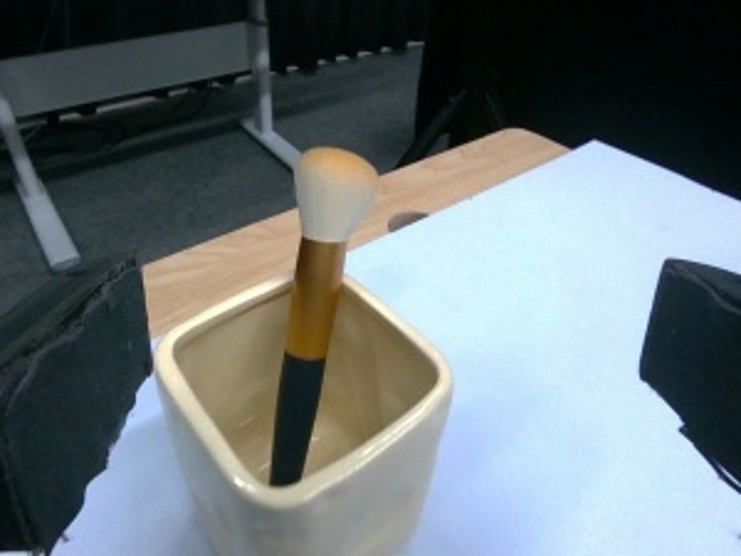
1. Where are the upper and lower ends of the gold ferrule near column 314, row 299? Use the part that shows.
column 324, row 239 and column 305, row 359
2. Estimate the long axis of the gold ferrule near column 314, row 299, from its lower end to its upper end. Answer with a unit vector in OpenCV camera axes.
(0.18, -0.94, -0.30)
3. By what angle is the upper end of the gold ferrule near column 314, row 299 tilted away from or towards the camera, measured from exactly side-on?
towards by 21°
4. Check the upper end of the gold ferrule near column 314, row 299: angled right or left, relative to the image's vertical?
right
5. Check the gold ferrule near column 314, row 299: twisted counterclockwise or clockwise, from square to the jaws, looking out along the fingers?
clockwise
